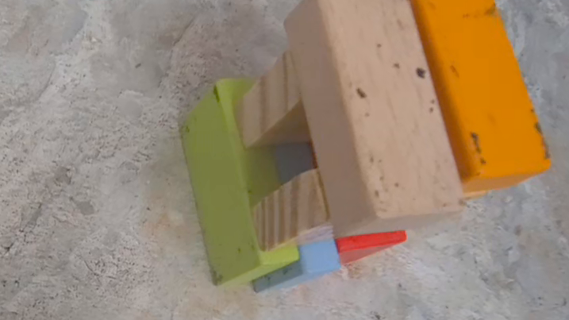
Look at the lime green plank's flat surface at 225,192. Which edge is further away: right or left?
The left edge

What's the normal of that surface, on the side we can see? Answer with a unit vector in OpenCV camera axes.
x=-0.77, y=0.03, z=-0.64

